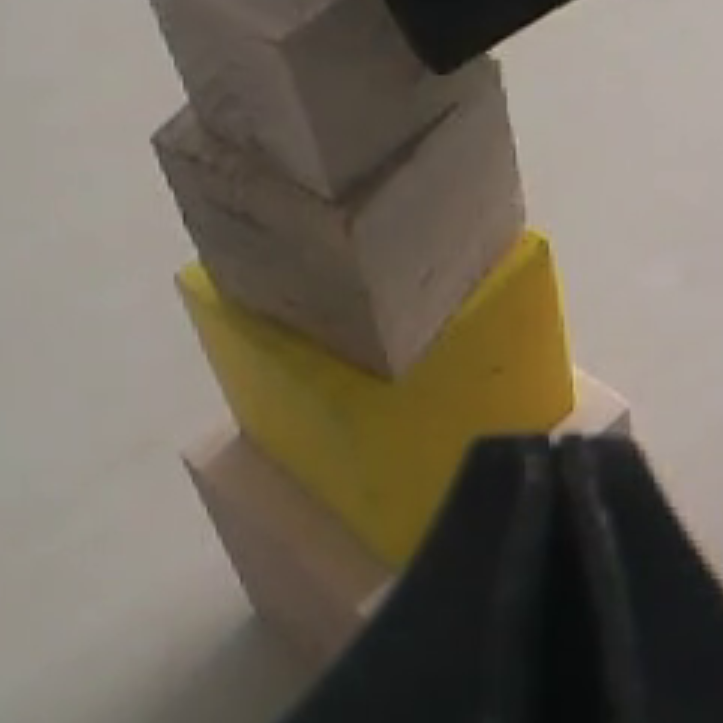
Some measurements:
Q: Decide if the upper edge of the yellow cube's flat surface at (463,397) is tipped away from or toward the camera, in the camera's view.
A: toward
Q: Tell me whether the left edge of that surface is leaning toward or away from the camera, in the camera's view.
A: toward
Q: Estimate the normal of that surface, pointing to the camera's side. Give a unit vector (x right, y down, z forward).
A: x=0.59, y=0.54, z=-0.60
